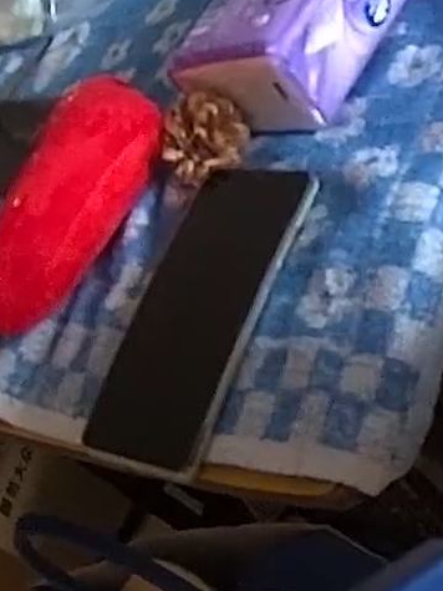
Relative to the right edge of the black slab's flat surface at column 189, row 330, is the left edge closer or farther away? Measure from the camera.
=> Farther away
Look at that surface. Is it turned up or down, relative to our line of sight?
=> Up
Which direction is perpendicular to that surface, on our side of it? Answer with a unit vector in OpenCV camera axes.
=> x=-0.49, y=-0.56, z=-0.67
